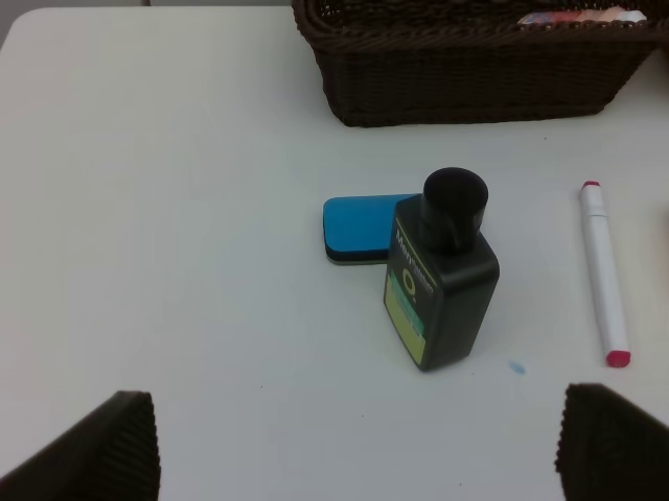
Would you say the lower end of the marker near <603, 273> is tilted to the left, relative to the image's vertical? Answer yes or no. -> no
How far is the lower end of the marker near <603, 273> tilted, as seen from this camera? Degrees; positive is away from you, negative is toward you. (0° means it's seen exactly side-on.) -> -35
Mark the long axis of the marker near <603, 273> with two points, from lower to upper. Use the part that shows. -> <617, 367> and <588, 181>
